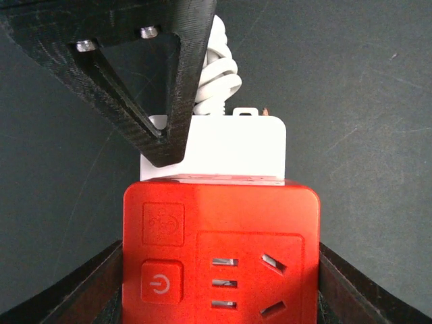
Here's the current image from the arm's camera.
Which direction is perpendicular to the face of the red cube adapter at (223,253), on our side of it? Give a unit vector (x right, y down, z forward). x=-0.09, y=0.00, z=-1.00
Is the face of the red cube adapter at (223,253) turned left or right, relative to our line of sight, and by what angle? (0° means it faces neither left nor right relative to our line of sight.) 4° left
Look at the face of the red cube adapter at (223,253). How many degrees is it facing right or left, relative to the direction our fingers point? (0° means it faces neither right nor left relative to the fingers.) 4° left
